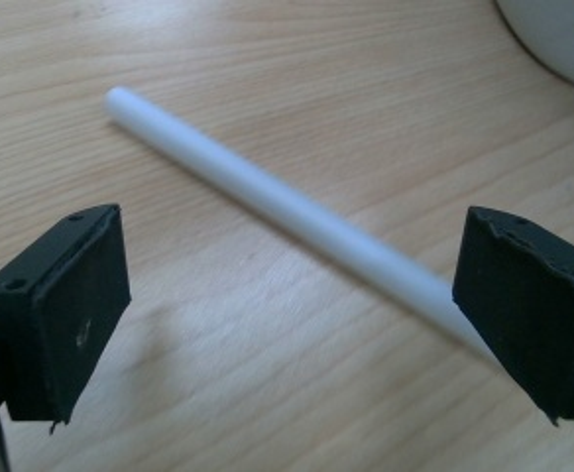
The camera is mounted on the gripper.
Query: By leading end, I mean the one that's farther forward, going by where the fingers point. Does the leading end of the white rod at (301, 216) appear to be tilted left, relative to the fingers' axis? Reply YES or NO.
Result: YES
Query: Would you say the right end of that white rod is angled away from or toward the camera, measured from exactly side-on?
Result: toward the camera
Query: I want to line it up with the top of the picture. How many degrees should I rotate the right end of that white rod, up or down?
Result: turn it up by 32°
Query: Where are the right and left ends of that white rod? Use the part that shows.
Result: (506, 343) and (106, 96)
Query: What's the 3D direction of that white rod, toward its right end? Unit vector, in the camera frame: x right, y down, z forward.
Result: [0.84, 0.53, -0.12]
